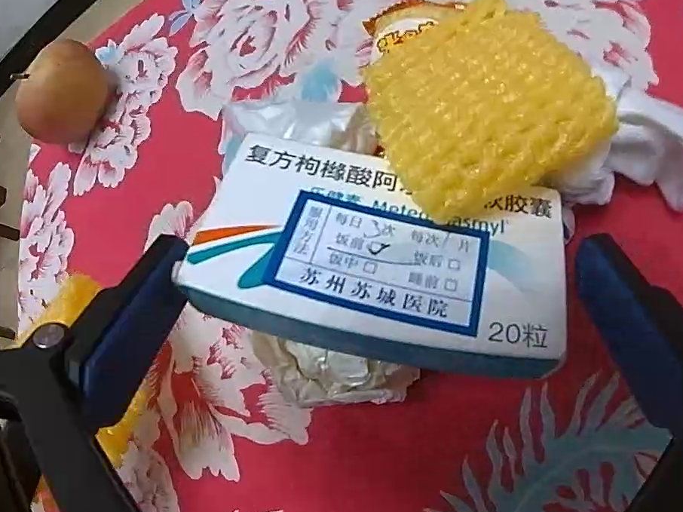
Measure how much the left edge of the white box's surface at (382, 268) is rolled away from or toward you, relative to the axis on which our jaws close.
5 degrees toward
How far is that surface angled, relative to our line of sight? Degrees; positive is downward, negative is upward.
-26
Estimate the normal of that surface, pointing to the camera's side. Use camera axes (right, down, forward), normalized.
(0.02, -0.46, -0.89)
